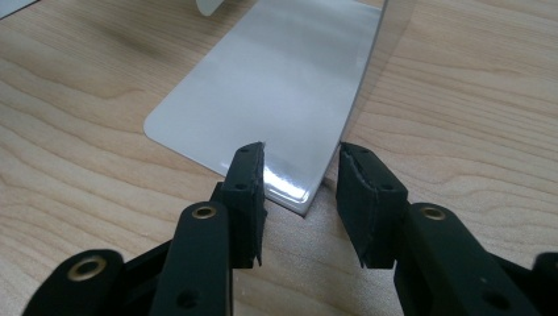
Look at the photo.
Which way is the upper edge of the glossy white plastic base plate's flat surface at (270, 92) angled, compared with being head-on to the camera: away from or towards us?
away
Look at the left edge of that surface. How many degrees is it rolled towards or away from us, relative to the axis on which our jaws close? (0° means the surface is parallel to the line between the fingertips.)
3 degrees away
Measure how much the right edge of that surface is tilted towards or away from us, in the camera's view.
5 degrees towards
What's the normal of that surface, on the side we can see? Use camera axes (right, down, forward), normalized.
[-0.03, -0.50, -0.86]
